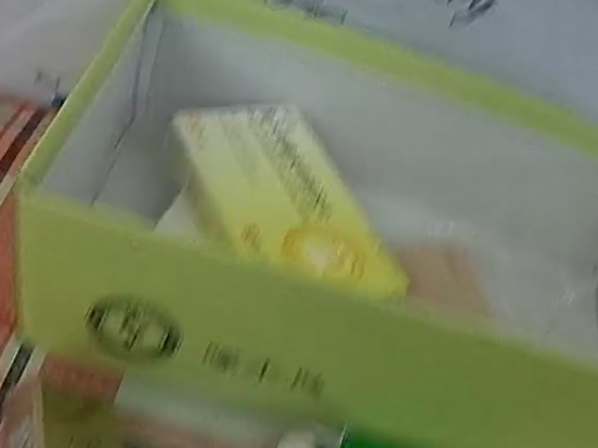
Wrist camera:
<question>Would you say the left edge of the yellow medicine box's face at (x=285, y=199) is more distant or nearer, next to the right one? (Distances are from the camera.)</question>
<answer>Nearer</answer>
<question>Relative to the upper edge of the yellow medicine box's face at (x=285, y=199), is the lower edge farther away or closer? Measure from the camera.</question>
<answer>Closer</answer>
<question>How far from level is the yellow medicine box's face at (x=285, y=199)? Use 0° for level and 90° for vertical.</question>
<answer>4 degrees</answer>
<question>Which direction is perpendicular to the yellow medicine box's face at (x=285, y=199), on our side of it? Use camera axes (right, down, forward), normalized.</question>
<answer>[0.30, -0.70, -0.65]</answer>
